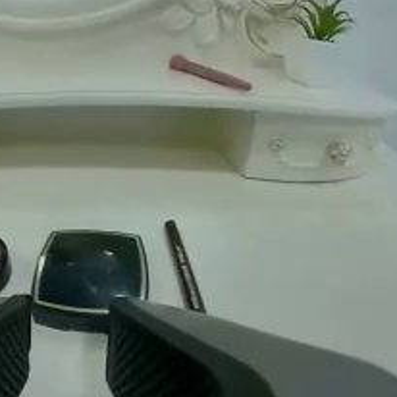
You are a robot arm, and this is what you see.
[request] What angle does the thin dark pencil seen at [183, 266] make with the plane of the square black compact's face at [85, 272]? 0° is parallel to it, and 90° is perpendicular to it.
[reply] 1 degree
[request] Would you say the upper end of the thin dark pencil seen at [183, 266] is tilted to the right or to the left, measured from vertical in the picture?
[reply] to the left
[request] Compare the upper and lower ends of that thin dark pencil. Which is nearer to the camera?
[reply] the lower end
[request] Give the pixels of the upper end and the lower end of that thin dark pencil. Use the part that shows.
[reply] [168, 221] and [197, 314]
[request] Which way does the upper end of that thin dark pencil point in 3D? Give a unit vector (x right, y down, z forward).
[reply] [-0.31, -0.61, 0.73]
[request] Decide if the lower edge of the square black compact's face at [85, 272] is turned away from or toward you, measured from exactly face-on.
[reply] toward me
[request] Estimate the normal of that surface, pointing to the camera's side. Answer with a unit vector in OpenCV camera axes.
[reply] [0.19, -0.80, -0.57]
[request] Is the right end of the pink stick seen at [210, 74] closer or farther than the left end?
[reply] closer
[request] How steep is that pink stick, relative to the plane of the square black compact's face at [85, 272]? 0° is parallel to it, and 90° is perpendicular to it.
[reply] 0 degrees
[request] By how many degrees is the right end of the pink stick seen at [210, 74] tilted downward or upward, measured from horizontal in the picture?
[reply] downward by 20 degrees
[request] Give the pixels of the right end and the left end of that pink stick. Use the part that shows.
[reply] [251, 90] and [169, 60]
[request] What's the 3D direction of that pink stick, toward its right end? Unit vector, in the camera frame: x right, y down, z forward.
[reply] [0.57, 0.56, -0.60]
